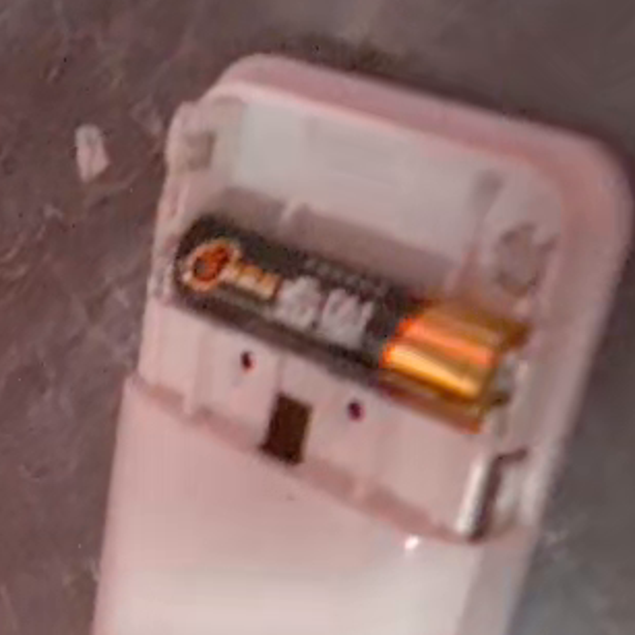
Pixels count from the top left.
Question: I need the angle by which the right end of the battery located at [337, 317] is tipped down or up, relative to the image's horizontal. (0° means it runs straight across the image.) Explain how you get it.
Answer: Ends: right [509, 387]; left [173, 249]
Result: down by 22°

